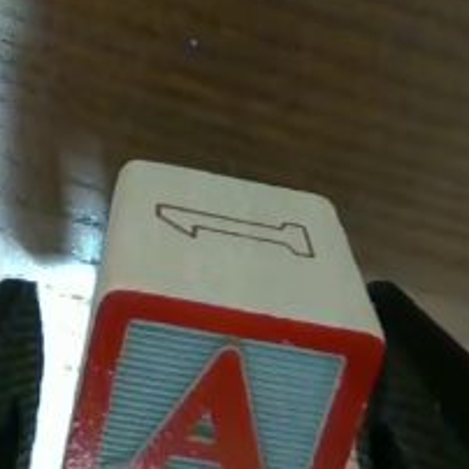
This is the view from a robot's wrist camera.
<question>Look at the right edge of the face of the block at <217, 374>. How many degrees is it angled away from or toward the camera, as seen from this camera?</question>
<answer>2 deg away from the camera.</answer>
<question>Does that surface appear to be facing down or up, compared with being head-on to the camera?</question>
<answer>Down.</answer>
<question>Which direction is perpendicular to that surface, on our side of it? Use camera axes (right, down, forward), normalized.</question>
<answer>[0.05, 0.51, -0.86]</answer>
